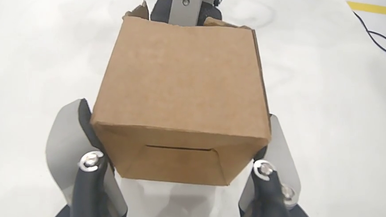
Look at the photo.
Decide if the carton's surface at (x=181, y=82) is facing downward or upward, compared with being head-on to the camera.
Up
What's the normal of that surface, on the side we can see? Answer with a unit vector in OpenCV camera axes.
(0.08, -0.56, -0.82)
